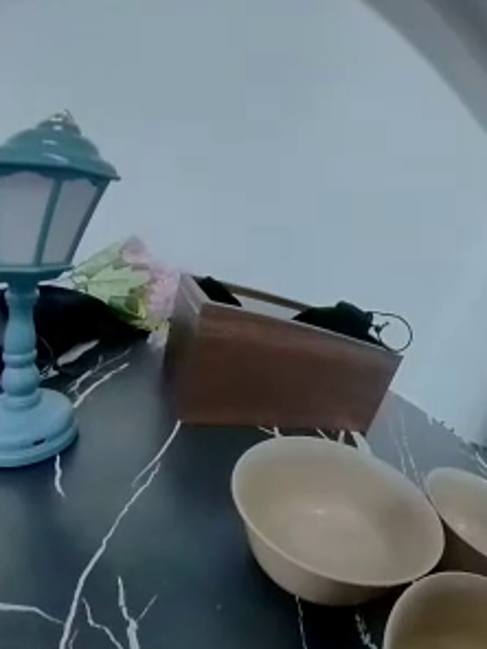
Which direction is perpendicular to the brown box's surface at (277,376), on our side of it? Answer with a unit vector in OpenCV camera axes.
x=0.26, y=0.29, z=-0.92
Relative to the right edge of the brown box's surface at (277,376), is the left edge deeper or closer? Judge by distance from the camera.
Closer
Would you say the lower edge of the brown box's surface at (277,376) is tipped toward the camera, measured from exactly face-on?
No
